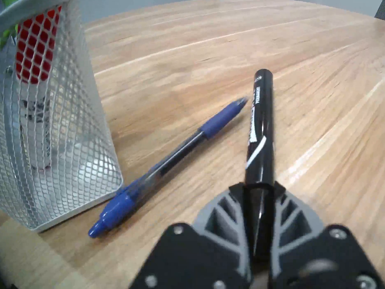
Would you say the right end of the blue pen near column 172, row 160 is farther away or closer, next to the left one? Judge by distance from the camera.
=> farther away
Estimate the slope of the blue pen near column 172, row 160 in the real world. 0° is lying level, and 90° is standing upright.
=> 2 deg
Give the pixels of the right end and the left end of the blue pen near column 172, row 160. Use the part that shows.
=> column 246, row 97 and column 89, row 236
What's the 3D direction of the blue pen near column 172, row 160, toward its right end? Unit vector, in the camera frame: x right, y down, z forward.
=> x=0.69, y=-0.61, z=0.39
